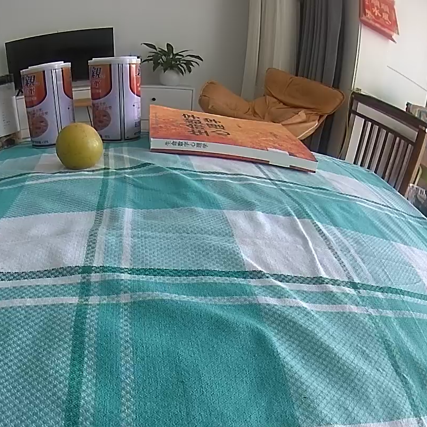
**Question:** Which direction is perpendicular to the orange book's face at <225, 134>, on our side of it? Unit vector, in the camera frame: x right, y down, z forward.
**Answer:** (0.16, -0.83, -0.53)

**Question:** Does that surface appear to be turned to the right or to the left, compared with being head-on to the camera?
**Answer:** Right

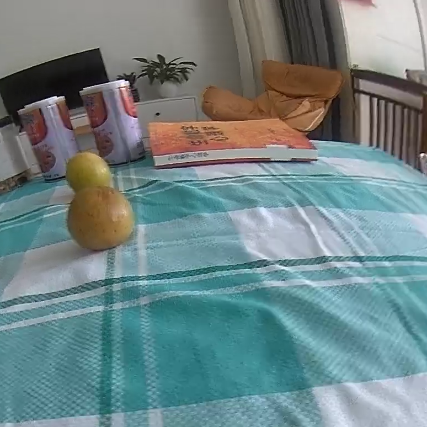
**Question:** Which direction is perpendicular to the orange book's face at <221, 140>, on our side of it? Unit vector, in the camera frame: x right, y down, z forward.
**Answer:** (-0.04, -0.86, -0.51)

